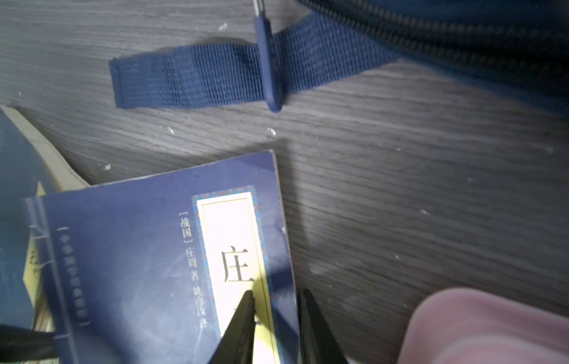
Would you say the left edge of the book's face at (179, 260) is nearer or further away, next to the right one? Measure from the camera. Further away
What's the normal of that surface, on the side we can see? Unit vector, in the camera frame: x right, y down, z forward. [-0.18, 0.05, -0.98]
